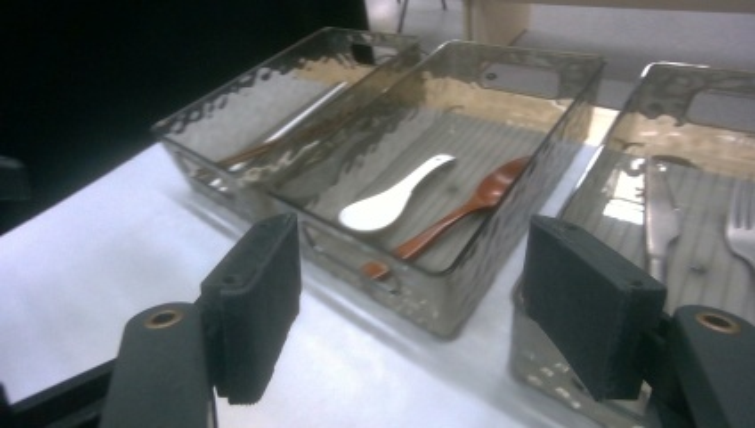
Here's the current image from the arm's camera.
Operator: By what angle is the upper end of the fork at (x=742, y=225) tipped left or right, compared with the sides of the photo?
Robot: Left by 2 degrees.
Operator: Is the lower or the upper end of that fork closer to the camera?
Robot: The lower end.
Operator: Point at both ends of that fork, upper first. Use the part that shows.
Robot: (x=740, y=180) and (x=744, y=271)
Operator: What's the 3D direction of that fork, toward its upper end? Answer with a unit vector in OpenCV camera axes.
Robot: x=0.50, y=-0.67, z=0.55
